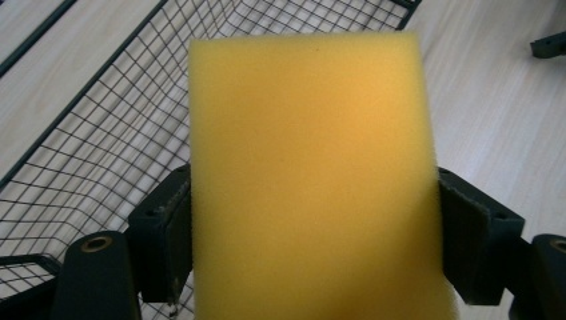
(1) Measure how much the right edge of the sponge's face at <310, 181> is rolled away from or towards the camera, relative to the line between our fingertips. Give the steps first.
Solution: Normal (right, down, forward): (0.04, -0.10, -0.99)
Line between the fingertips: (1.00, 0.00, 0.00)
Result: 2° away from the camera.
